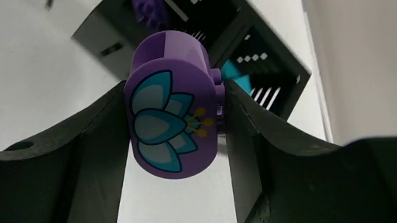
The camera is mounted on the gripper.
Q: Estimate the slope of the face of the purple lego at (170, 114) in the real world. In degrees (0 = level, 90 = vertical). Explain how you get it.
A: Normal (right, down, forward): x=0.01, y=0.46, z=-0.89
Up: x=0.50, y=0.05, z=-0.87
Result: 37°
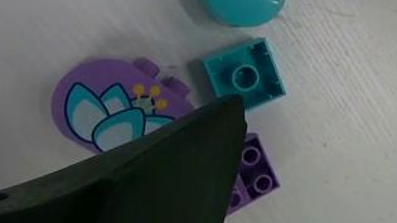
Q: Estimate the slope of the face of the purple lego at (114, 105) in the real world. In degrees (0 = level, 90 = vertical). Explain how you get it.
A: Normal (right, down, forward): x=0.10, y=0.12, z=-0.99
Up: x=0.11, y=0.15, z=-0.98
Result: 2°
